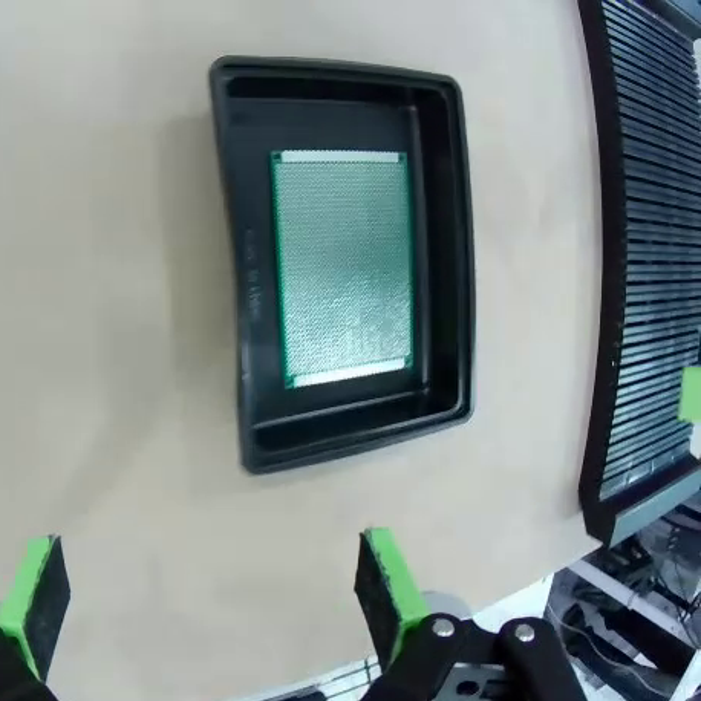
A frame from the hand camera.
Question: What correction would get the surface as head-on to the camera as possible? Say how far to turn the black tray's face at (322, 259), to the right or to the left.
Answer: Turn it left by 27°

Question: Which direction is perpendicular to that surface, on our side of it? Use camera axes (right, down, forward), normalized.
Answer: [0.49, 0.19, -0.85]

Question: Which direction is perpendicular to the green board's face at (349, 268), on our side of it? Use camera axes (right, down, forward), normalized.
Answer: [0.49, 0.19, -0.85]

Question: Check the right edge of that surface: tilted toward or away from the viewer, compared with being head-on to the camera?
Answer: Away

